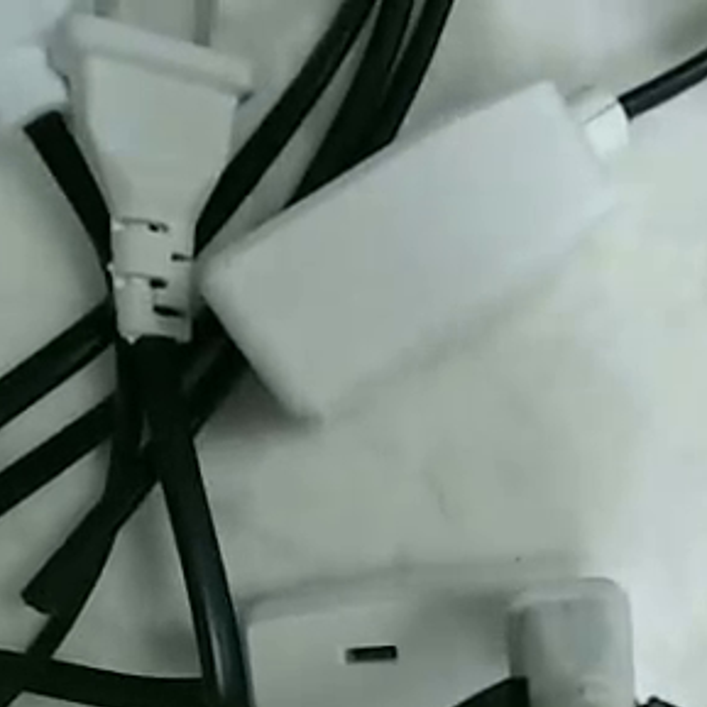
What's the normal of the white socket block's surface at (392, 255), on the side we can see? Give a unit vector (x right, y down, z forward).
x=-0.05, y=-0.02, z=-1.00
